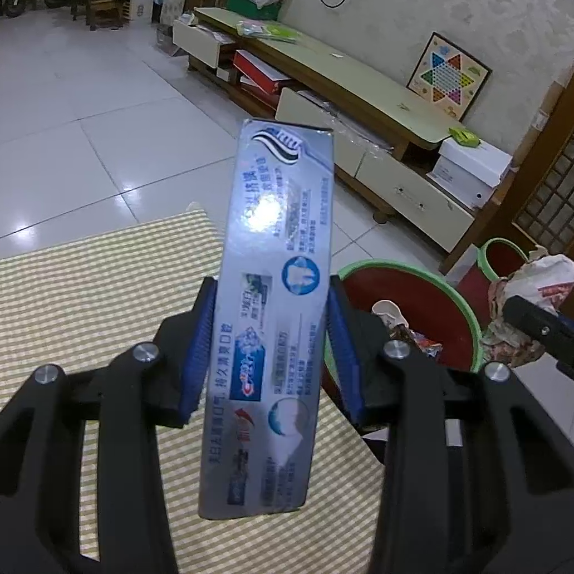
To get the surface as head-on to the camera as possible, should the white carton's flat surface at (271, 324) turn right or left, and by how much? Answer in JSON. {"turn": "left", "degrees": 6}
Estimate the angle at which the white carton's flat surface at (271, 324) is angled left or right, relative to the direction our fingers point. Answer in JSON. {"direction": "right", "degrees": 7}
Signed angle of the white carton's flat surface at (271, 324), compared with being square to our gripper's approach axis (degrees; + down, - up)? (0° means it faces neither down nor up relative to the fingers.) -37
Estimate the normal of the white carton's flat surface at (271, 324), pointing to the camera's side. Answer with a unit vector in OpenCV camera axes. (0.16, -0.13, -0.98)
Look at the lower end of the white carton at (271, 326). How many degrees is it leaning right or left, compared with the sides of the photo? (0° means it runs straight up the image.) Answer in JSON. {"direction": "left", "degrees": 6}
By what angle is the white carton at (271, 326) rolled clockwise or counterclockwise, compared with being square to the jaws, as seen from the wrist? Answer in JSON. {"direction": "clockwise", "degrees": 7}
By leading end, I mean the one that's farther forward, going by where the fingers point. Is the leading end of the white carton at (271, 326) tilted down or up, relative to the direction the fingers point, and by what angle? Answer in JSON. {"direction": "up", "degrees": 52}
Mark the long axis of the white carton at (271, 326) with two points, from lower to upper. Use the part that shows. (250, 524) and (289, 122)
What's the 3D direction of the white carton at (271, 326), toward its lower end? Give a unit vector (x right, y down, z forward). (-0.08, 0.99, -0.14)
